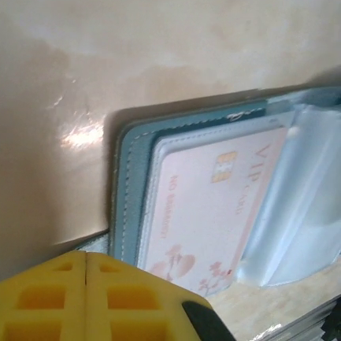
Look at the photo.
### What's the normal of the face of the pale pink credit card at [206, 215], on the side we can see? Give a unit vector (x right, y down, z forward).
[0.59, 0.48, -0.65]

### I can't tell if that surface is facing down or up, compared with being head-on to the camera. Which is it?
Down.

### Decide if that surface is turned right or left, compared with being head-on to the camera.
Right.

